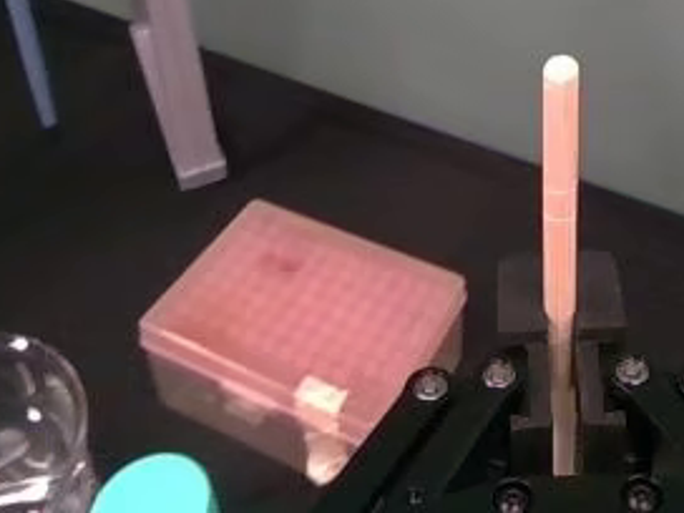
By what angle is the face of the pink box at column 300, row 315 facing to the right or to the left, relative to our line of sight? left by 8 deg
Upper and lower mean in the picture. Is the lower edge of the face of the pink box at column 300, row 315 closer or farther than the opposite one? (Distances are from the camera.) closer
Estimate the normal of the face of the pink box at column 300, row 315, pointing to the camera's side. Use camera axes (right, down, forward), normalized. (-0.08, -0.66, -0.75)
